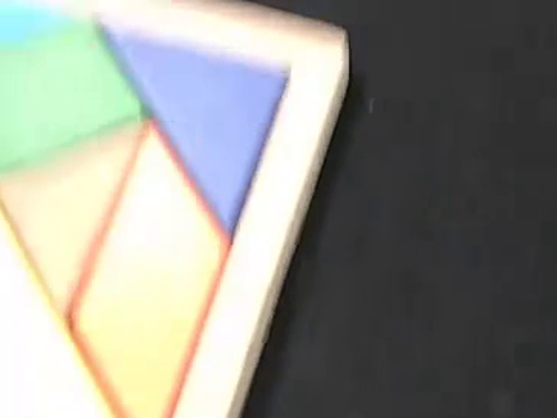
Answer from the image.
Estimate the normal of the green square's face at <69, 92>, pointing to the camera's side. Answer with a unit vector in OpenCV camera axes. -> (-0.16, -0.42, -0.89)
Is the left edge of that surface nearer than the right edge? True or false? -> False
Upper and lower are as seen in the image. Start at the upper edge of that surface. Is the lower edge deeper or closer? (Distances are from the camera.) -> Closer
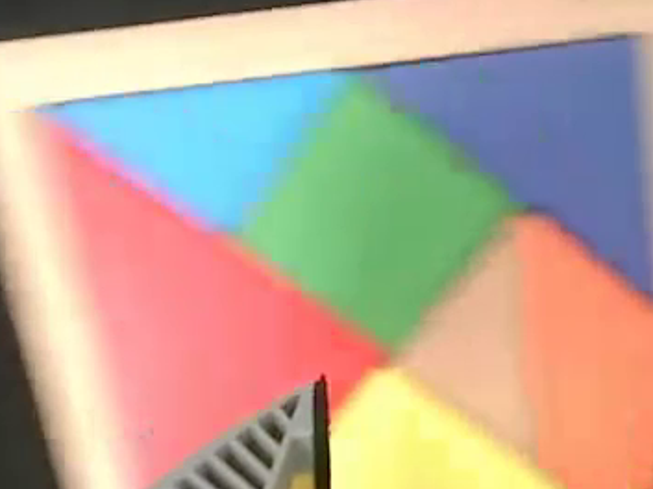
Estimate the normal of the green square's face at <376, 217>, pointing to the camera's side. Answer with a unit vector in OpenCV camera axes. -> (0.01, 0.20, -0.98)
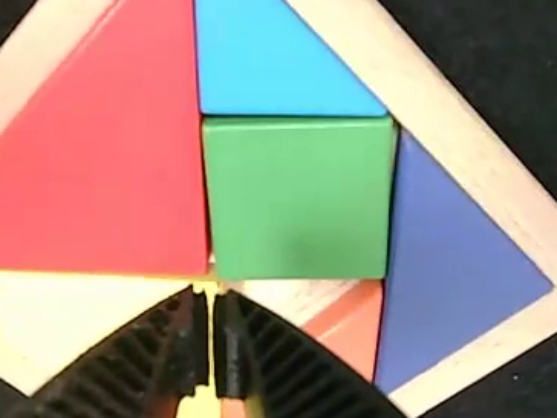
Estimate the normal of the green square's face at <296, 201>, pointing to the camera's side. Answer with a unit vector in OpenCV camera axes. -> (0.00, 0.46, -0.89)
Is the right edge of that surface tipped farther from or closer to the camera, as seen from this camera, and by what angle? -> Farther from the camera by 1°
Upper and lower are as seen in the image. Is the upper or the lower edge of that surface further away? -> The lower edge
